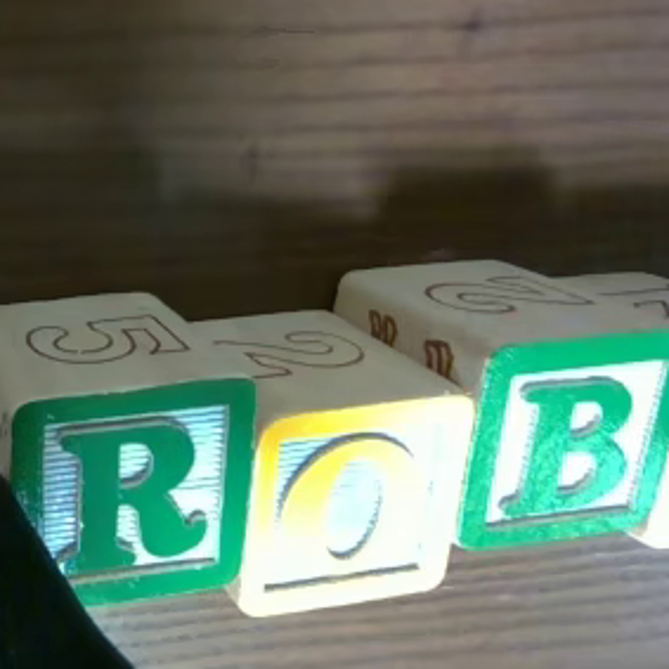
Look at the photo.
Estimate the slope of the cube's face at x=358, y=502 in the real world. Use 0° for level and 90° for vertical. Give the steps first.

Normal (right, down, forward): x=0.56, y=0.34, z=-0.76
Up: x=0.56, y=0.36, z=-0.75
Result: 1 deg

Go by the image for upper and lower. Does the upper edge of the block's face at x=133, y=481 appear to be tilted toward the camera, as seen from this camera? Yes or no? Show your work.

Normal (right, down, forward): x=0.53, y=0.32, z=-0.78
Result: yes

